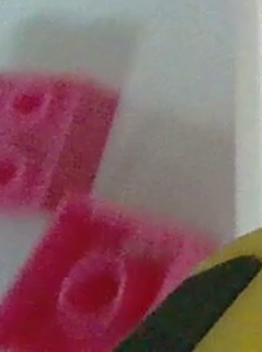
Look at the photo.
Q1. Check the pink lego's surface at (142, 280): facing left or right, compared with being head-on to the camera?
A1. Left.

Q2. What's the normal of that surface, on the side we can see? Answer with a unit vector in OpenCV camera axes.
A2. [-0.43, -0.08, -0.90]

